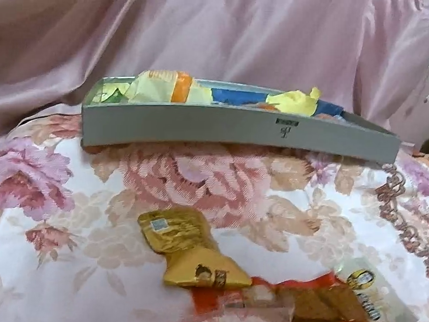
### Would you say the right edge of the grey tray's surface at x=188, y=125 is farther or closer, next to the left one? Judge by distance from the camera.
farther

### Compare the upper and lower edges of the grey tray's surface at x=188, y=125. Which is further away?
lower

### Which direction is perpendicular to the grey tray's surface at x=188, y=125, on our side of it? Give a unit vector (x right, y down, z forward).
[0.23, 0.48, -0.85]

